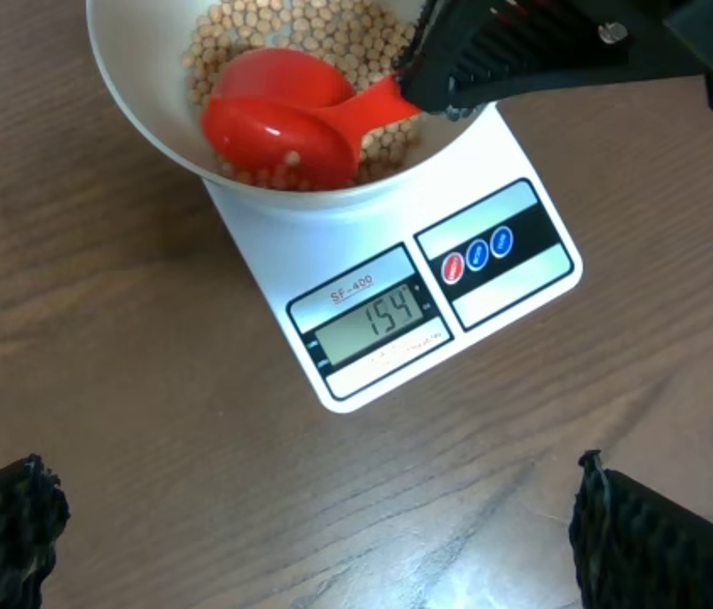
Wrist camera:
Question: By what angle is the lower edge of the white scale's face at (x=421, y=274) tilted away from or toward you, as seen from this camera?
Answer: Toward by 7°.

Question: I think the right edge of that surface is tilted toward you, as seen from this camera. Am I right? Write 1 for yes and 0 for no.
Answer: 0

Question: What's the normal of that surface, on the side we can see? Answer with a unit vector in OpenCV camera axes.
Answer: [0.11, -0.07, -0.99]

